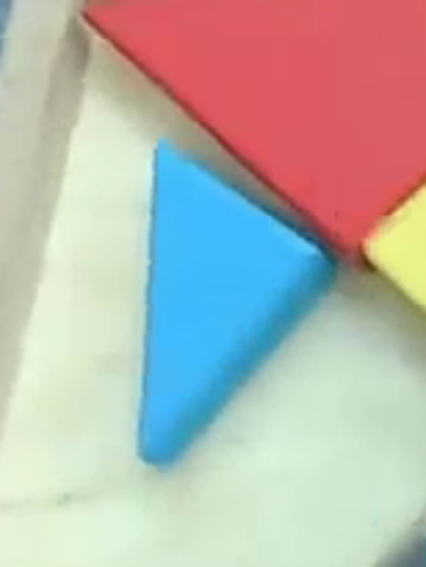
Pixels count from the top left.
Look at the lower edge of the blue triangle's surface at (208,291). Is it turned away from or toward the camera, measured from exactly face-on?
Toward

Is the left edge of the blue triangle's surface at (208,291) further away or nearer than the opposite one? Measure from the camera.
Further away

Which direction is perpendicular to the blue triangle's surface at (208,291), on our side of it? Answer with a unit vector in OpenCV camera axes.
[-0.47, -0.36, -0.81]

